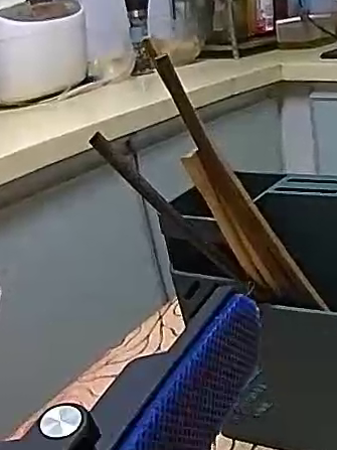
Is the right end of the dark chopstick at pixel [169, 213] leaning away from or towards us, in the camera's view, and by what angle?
11° away
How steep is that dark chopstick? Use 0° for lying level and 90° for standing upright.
54°
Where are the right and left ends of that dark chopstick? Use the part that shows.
[249, 287] and [93, 135]
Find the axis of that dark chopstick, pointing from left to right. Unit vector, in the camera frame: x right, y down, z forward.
x=0.73, y=0.66, z=0.20
